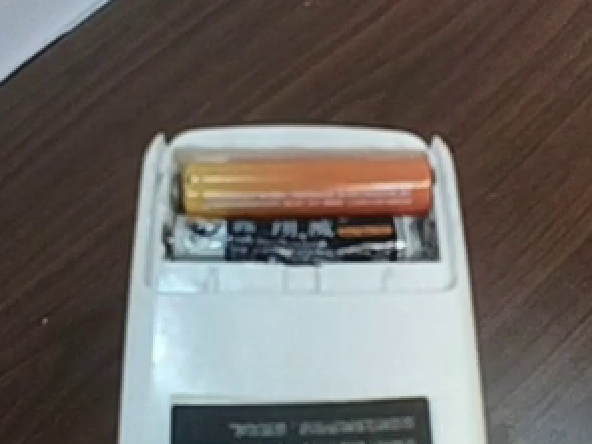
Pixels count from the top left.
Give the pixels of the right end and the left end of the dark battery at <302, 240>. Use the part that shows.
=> <434, 239> and <171, 240>
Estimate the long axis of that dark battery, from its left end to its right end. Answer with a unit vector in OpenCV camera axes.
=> [1.00, 0.00, 0.04]
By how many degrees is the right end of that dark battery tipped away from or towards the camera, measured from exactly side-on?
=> away by 3 deg
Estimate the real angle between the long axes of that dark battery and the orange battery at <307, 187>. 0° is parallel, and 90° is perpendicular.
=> 1 deg
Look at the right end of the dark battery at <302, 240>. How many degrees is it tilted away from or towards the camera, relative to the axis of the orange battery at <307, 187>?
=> away by 1 deg
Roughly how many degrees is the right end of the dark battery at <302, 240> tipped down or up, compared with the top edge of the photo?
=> 0 deg
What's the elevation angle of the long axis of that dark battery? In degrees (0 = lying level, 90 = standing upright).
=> 18 deg
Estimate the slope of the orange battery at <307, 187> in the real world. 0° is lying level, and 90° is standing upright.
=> 18 deg
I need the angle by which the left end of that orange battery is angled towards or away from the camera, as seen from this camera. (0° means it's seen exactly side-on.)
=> towards by 3 deg
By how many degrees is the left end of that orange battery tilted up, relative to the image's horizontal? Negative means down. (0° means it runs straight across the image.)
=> 0
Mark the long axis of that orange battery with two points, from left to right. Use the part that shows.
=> <181, 188> and <432, 186>
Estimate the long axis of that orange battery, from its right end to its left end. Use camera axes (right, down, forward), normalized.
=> [-1.00, 0.01, -0.03]
